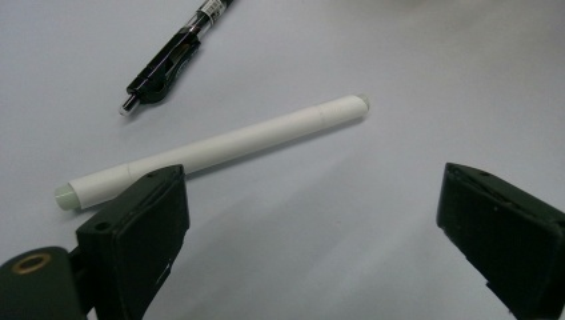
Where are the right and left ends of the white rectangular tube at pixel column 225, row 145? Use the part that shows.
column 368, row 103 and column 55, row 197
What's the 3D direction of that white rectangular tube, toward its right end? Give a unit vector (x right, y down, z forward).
x=0.92, y=-0.30, z=0.25
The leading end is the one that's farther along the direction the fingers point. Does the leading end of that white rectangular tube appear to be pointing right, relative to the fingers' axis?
yes
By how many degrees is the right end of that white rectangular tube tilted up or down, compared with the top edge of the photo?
up by 17 degrees
